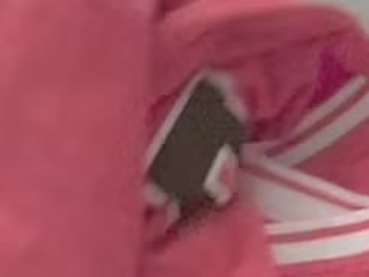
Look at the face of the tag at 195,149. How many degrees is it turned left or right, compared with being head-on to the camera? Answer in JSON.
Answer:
{"direction": "right", "degrees": 45}
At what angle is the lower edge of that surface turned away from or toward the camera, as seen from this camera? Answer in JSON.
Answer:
{"direction": "away", "degrees": 2}
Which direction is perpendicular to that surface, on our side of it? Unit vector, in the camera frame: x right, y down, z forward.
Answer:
x=0.70, y=0.02, z=-0.72
